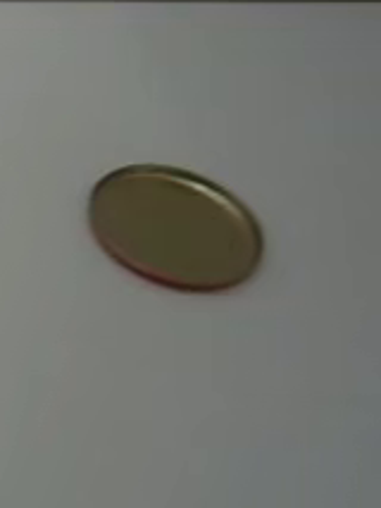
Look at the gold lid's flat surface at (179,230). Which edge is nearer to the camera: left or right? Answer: the left edge
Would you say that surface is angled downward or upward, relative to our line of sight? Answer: upward
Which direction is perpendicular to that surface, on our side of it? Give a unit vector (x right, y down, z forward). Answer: (0.34, -0.57, -0.75)
